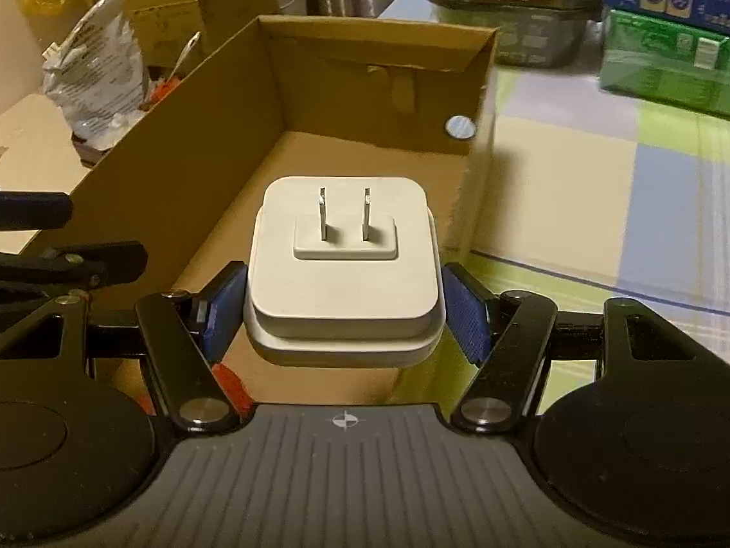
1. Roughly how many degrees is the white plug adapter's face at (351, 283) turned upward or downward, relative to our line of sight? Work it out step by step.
Normal (right, down, forward): [0.03, -0.47, -0.88]
Result: 27 degrees upward
